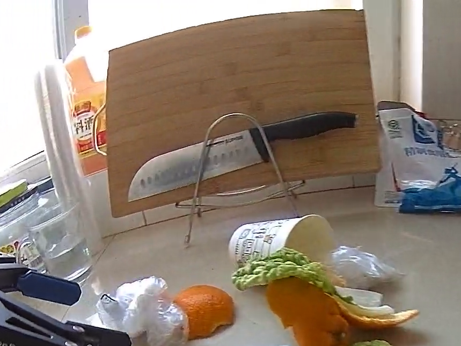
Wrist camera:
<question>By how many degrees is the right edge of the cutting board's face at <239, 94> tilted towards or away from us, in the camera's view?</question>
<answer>6° towards us.</answer>
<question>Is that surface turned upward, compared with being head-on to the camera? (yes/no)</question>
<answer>Yes.</answer>
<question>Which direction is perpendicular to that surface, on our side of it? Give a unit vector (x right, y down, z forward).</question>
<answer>(-0.13, -0.14, -0.98)</answer>
